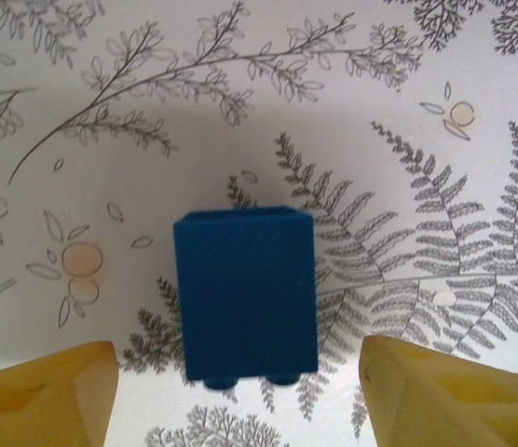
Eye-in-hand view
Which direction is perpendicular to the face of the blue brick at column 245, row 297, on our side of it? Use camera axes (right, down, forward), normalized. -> [0.09, 0.14, -0.99]
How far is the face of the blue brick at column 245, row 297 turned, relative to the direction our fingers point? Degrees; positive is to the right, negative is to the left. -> 2
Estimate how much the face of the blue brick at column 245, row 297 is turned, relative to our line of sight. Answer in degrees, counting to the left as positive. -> -3
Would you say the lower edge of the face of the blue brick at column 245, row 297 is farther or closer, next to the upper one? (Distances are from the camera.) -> farther
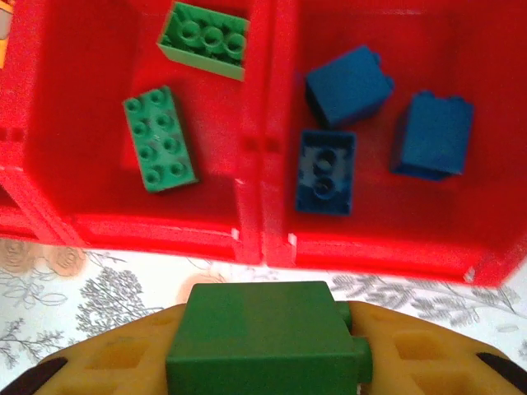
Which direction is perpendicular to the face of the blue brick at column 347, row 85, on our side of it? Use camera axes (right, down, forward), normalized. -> [-0.14, -0.10, -0.99]
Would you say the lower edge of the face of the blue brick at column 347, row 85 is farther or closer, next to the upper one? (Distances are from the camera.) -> closer
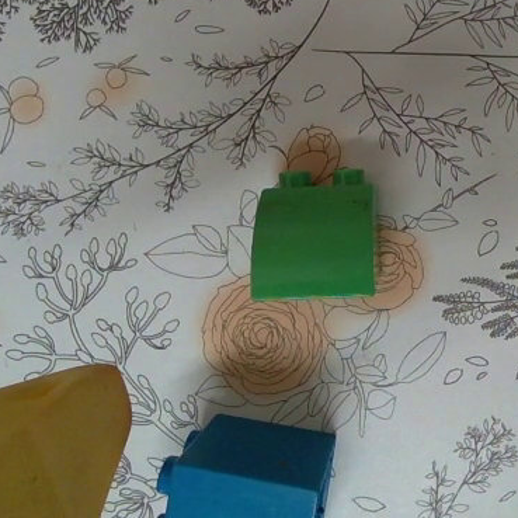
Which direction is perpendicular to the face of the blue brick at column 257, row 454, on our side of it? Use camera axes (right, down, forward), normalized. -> [0.14, -0.98, -0.17]
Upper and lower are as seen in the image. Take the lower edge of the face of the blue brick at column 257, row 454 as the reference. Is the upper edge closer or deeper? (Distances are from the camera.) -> deeper
